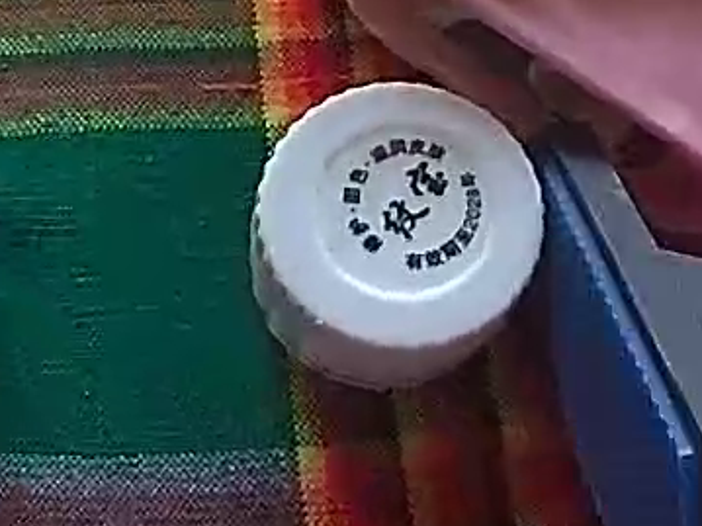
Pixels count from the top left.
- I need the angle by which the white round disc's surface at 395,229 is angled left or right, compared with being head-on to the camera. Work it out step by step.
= Normal (right, down, forward): (0.01, -0.31, -0.95)
Result: right by 3 degrees
